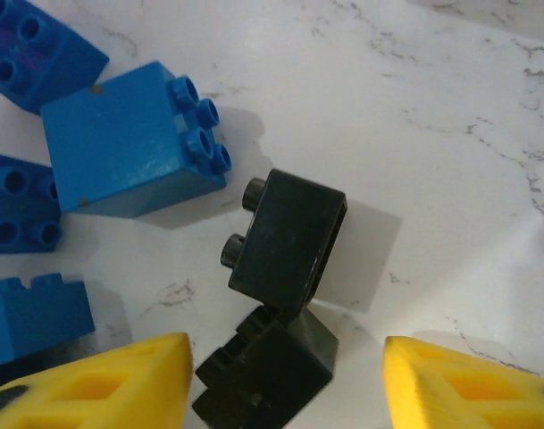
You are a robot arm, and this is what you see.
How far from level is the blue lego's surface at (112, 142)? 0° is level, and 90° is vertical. 1 degree.
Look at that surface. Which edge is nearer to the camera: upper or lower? The lower edge.
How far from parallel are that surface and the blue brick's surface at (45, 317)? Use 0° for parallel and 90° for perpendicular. 89 degrees.
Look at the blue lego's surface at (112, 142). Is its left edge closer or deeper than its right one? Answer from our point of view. Deeper.
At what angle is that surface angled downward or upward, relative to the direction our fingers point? 28 degrees upward.
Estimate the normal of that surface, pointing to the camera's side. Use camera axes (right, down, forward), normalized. (-0.21, -0.07, -0.98)
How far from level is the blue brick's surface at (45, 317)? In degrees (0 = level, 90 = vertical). 90 degrees.
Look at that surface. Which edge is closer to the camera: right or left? The left edge.
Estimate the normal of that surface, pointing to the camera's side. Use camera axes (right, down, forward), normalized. (0.94, -0.30, -0.20)
